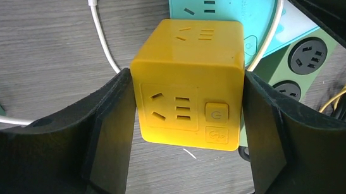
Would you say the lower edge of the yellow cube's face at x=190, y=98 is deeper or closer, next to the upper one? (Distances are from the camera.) Deeper.
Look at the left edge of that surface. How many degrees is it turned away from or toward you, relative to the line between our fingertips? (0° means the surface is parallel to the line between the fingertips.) 9° away.
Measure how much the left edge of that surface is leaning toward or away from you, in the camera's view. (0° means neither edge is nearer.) 11° away.
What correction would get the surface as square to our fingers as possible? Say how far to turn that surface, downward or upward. Turn it 28° down.
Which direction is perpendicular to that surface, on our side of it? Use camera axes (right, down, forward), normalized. (-0.22, 0.56, -0.80)
